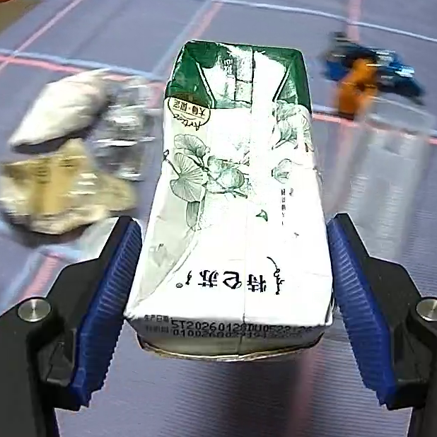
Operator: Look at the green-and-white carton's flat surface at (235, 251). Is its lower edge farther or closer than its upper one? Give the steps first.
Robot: Normal (right, down, forward): x=0.01, y=-0.59, z=-0.81
Result: Closer.
